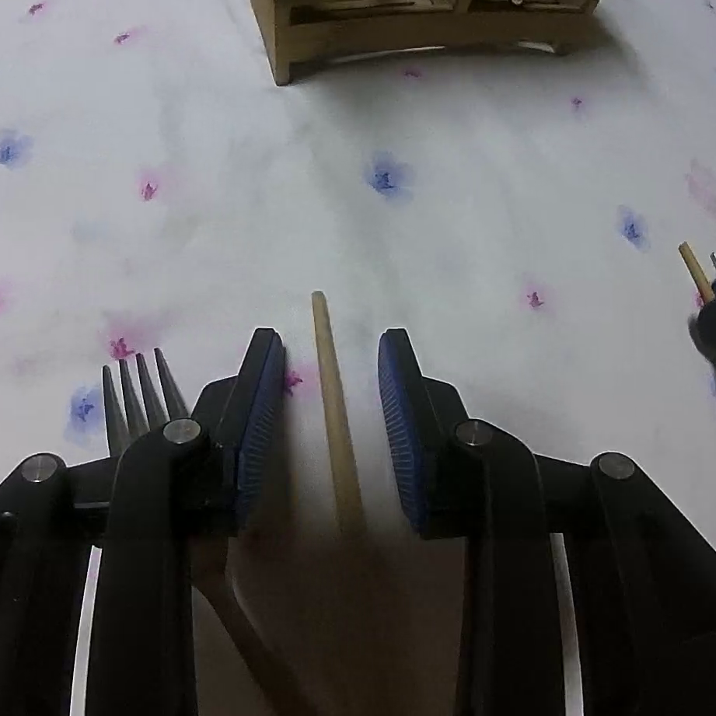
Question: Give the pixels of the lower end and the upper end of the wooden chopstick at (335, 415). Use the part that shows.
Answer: (354, 538) and (317, 290)

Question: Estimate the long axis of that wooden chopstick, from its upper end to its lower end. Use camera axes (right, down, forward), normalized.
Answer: (0.16, 0.98, -0.15)

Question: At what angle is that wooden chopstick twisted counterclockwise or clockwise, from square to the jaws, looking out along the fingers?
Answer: 11 degrees counterclockwise

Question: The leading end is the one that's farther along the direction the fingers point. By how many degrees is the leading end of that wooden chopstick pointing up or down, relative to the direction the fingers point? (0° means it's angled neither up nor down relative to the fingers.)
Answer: 49 degrees up

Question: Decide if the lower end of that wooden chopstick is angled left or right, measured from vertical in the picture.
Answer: right

